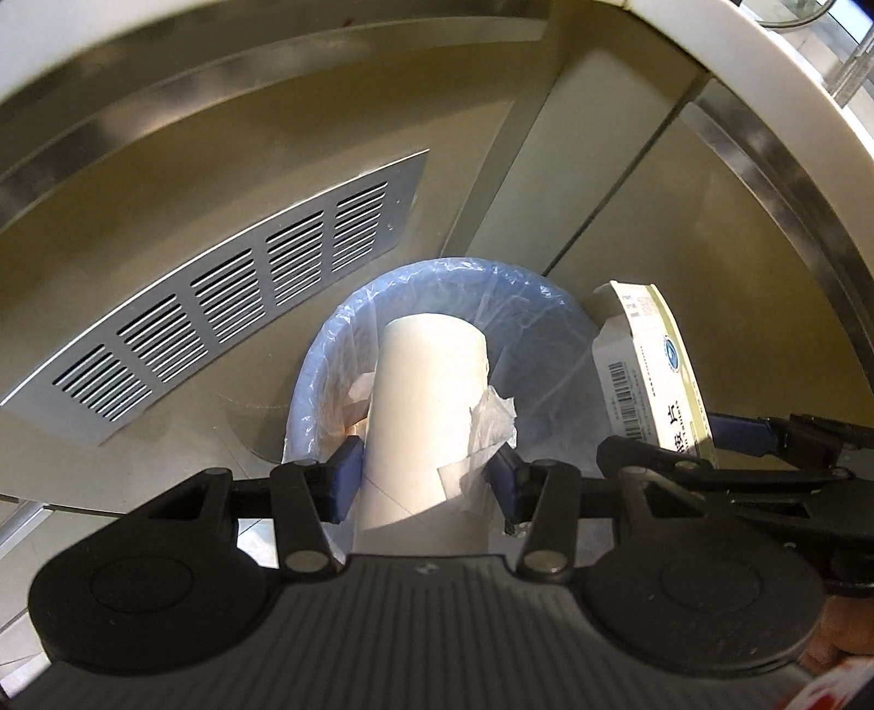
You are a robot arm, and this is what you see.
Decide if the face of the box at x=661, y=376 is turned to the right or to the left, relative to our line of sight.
Right.
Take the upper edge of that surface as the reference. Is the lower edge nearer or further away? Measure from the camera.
Nearer.
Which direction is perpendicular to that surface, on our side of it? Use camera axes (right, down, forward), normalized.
(0.50, -0.30, -0.81)
